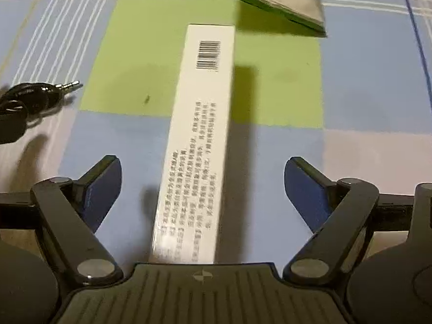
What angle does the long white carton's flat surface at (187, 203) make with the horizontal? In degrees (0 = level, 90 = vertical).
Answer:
6 degrees
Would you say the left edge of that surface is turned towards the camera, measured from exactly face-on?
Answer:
no
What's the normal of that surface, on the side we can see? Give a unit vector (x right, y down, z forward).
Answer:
(-0.08, -0.20, -0.98)
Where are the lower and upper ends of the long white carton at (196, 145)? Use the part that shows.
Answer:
(178, 265) and (214, 23)
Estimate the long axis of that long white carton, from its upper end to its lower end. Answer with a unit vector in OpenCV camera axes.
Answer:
(-0.12, 0.96, -0.26)
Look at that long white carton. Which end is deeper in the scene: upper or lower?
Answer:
upper
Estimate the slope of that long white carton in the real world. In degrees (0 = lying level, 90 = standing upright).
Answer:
2 degrees
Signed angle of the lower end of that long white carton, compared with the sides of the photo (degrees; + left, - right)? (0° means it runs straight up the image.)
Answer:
8
